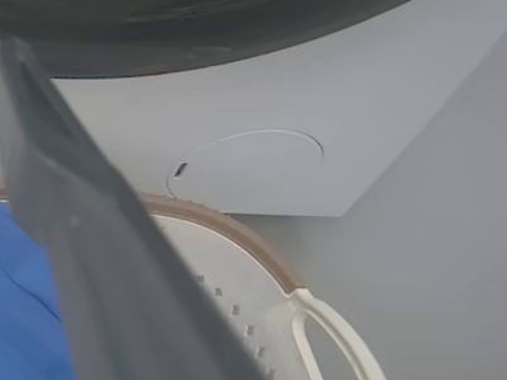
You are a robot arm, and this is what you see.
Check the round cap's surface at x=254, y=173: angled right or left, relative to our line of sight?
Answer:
right
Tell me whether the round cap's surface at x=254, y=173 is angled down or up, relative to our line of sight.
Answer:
down
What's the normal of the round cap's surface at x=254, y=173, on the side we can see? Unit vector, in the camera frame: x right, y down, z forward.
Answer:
[0.29, 0.83, -0.48]
